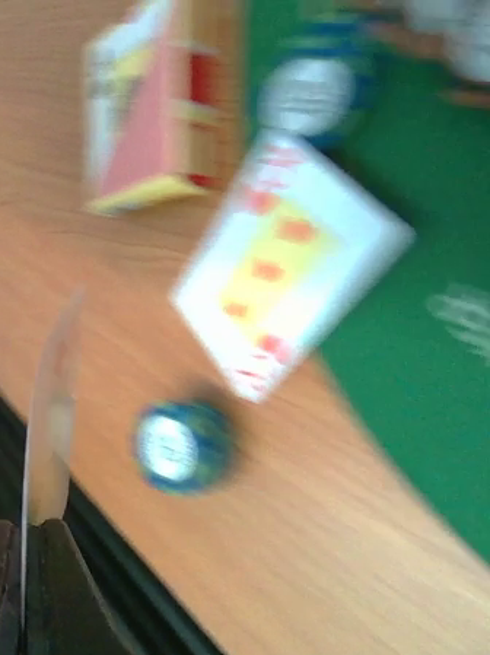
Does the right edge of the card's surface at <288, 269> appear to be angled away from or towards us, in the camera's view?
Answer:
towards us
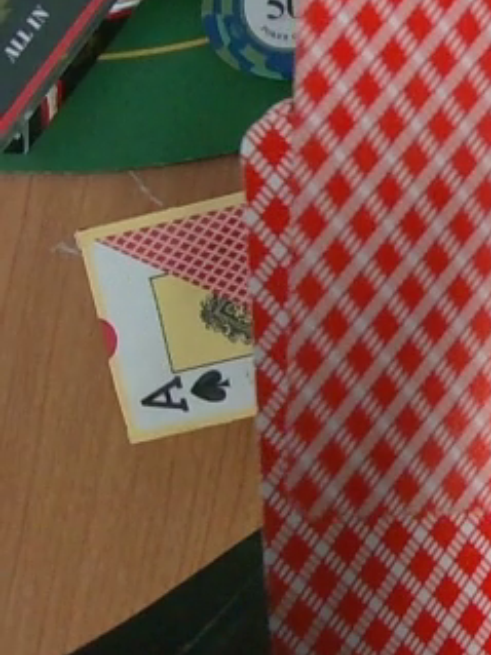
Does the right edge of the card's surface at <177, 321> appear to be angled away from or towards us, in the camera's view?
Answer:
towards us
